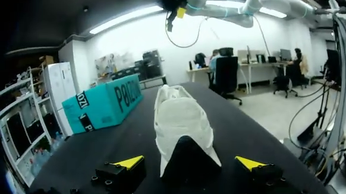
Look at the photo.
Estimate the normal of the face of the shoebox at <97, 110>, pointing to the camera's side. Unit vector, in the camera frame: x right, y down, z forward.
[0.02, 0.26, -0.97]
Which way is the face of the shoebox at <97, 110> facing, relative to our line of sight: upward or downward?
Down.
